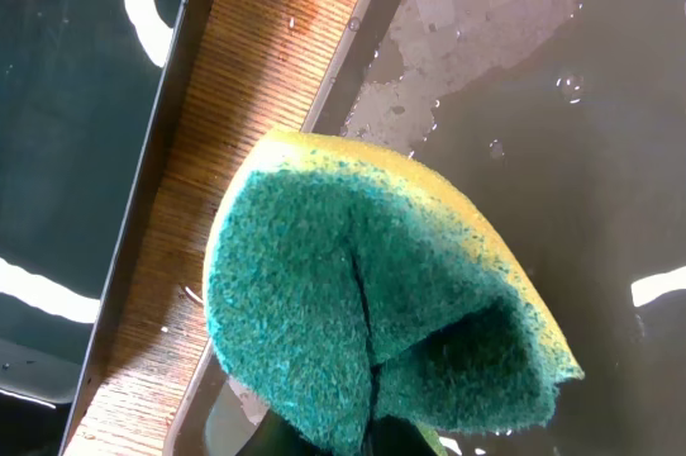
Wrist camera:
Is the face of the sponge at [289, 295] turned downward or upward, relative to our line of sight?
Down
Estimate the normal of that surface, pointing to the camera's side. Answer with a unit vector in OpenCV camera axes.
(0.05, 0.11, -0.99)
